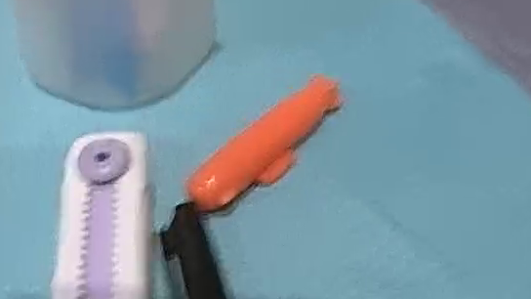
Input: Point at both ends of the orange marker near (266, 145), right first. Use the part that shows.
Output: (339, 84) and (194, 207)
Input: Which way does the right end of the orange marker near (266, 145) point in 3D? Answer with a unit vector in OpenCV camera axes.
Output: [0.62, -0.53, 0.57]
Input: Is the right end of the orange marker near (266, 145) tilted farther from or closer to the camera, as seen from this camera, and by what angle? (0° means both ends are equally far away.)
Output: farther by 36°
